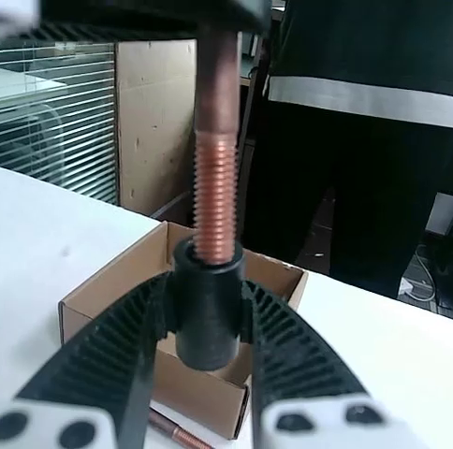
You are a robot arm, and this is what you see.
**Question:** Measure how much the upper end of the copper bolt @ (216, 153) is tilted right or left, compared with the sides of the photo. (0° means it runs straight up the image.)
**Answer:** 0 degrees

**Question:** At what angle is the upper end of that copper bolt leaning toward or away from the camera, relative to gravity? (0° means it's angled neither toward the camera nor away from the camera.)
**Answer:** away by 8 degrees

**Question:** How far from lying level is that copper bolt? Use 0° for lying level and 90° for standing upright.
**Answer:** 79 degrees

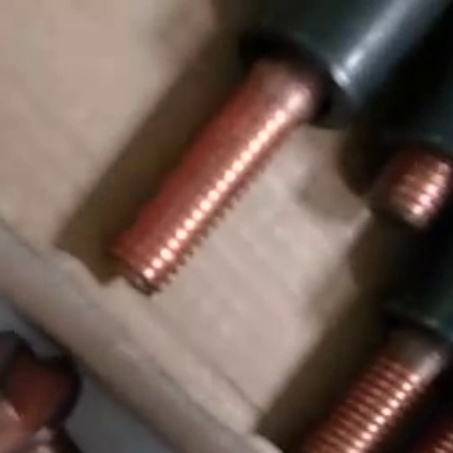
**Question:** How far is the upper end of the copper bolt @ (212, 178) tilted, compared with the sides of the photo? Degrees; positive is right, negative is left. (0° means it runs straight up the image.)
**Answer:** 40

